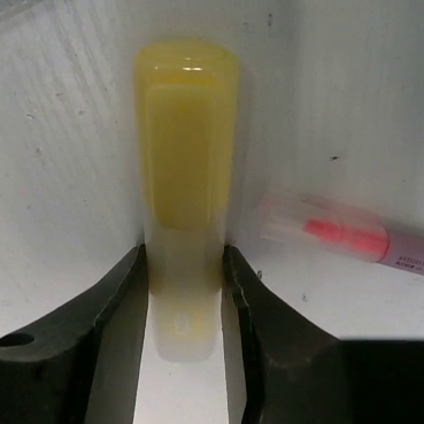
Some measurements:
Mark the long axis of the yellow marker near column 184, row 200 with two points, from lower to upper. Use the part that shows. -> column 186, row 360 and column 182, row 40
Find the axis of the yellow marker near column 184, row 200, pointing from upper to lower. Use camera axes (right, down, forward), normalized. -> [-0.03, 0.77, 0.64]
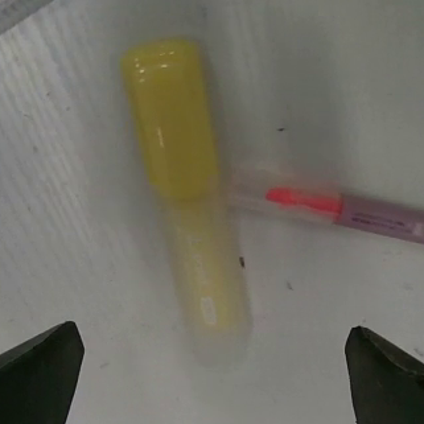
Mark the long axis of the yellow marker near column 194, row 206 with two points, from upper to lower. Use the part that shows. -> column 159, row 41 and column 226, row 357
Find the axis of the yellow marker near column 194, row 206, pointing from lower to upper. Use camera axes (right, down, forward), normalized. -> [-0.16, -0.85, -0.49]
